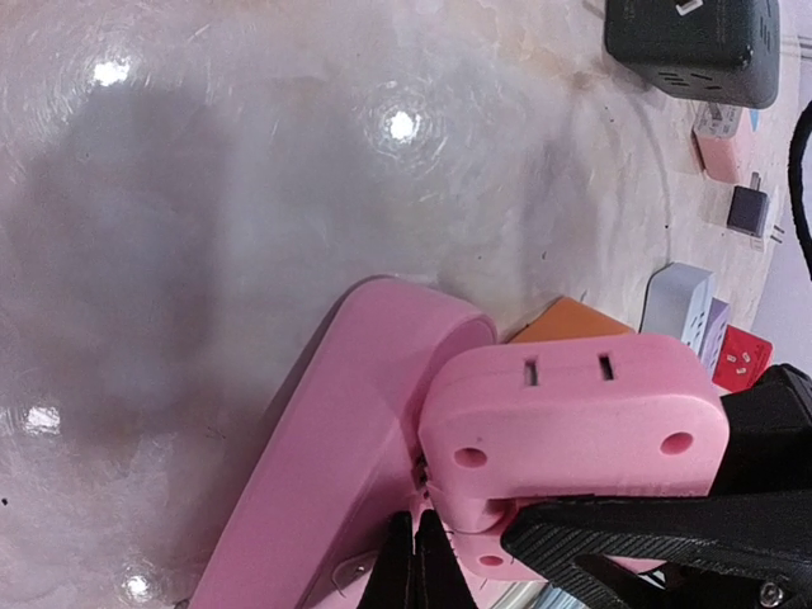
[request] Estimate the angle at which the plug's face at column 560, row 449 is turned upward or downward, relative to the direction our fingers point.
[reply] Down by 7°
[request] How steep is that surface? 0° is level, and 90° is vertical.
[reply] 50°
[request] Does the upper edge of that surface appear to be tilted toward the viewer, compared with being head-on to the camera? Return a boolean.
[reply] True
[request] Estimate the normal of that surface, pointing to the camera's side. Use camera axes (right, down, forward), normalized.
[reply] (-0.25, 0.53, -0.81)
